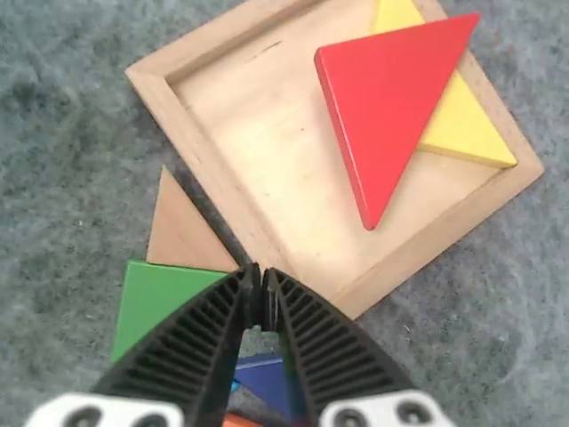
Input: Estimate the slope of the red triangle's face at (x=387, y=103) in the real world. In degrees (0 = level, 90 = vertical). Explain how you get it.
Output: Normal (right, down, forward): x=0.19, y=-0.07, z=-0.98
Up: x=0.16, y=-0.07, z=-0.98
Result: 1 degree.
